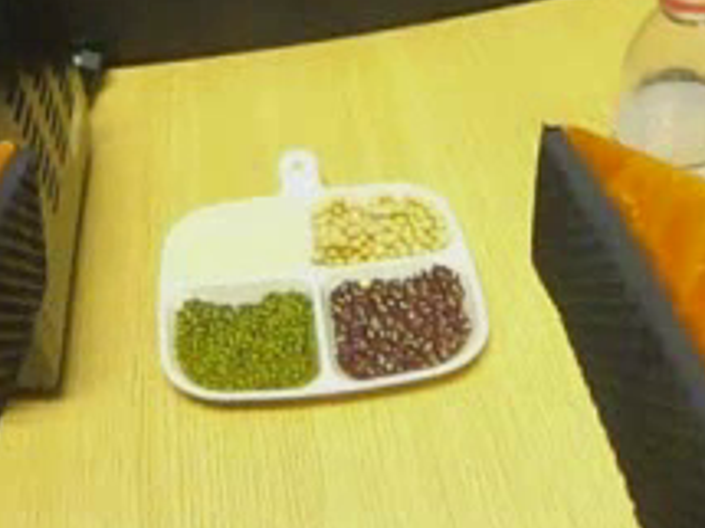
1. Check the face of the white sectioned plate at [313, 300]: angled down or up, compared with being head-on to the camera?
Up.
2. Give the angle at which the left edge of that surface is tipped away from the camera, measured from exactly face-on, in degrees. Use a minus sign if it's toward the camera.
9
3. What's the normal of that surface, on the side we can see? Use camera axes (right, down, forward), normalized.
[-0.11, -0.59, -0.80]
